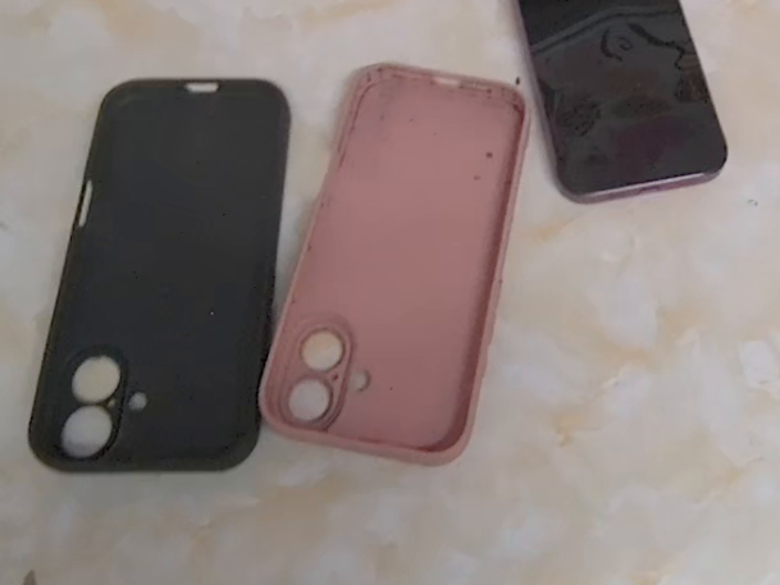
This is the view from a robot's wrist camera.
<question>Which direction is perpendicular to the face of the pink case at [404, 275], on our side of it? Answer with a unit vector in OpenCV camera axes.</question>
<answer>(-0.12, -0.42, -0.90)</answer>
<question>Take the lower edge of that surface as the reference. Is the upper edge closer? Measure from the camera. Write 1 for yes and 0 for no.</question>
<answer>0</answer>
